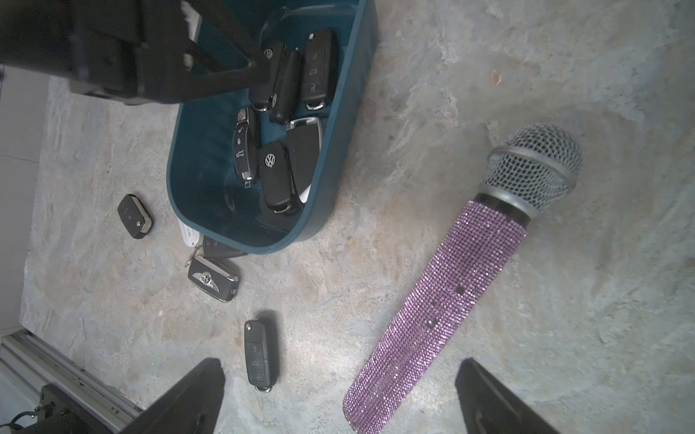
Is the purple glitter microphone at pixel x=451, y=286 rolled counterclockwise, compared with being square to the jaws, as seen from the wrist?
nope
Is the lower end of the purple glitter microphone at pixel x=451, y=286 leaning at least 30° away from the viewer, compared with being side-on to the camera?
nope
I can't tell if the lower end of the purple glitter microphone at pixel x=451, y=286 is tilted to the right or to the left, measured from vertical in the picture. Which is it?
left
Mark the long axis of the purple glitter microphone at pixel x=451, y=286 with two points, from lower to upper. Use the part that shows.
x=353, y=430 and x=558, y=127
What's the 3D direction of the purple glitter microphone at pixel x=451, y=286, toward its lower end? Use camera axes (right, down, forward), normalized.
[-0.49, 0.86, 0.17]
